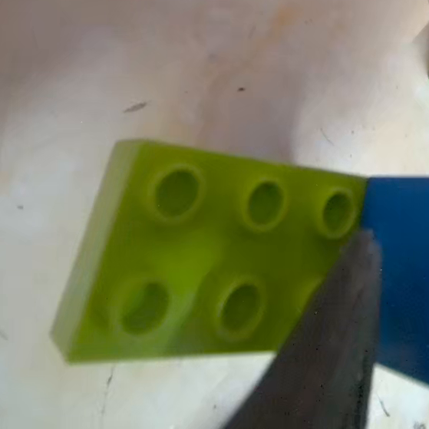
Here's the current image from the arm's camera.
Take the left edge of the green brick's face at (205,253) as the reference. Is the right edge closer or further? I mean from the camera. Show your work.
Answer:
Normal (right, down, forward): [0.34, 0.17, -0.92]
Result: Further.
